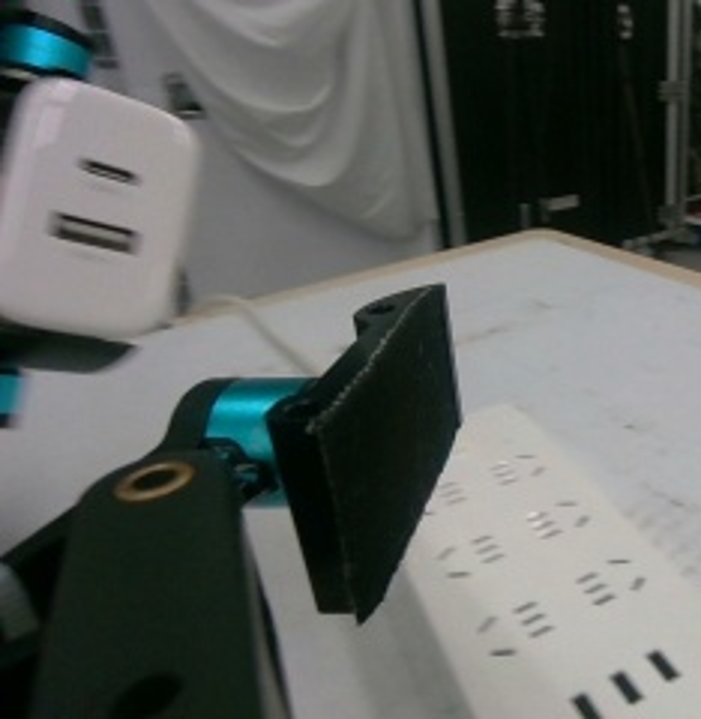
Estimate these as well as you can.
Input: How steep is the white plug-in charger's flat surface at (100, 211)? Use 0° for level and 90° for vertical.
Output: 69 degrees.
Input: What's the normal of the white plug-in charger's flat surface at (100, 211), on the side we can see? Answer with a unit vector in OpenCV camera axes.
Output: x=0.25, y=-0.01, z=-0.97
